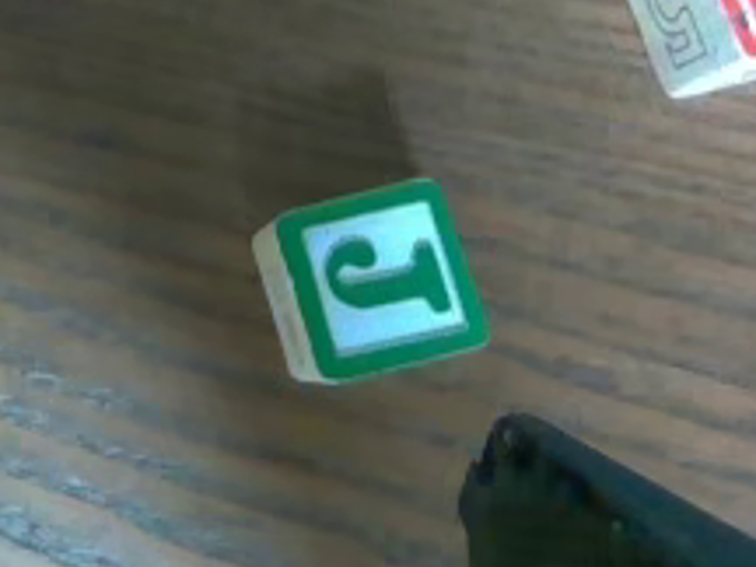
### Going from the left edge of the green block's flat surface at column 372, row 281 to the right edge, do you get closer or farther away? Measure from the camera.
Farther away

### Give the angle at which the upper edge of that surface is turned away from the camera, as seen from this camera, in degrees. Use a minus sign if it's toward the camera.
4

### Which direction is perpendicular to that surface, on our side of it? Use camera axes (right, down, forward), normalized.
[0.22, -0.07, -0.97]

